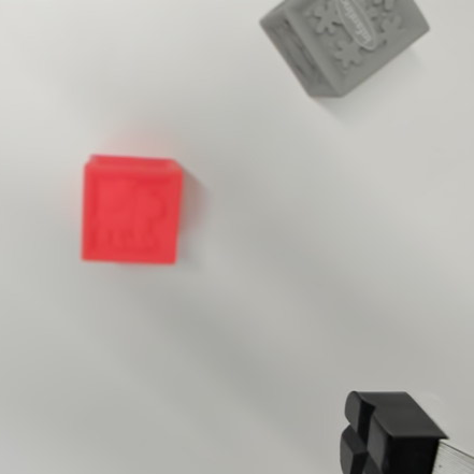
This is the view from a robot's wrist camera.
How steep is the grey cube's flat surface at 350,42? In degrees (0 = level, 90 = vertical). 4 deg.
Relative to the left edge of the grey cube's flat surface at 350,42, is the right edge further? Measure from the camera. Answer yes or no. Yes.
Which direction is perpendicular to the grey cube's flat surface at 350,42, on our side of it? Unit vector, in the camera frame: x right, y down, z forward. (0.19, 0.18, -0.97)
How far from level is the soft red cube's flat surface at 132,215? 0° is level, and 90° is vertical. 5 deg.
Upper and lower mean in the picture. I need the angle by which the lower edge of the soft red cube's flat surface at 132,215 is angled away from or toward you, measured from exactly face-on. 7 deg away.
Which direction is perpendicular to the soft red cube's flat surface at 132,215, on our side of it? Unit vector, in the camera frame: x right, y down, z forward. (0.18, 0.16, -0.97)
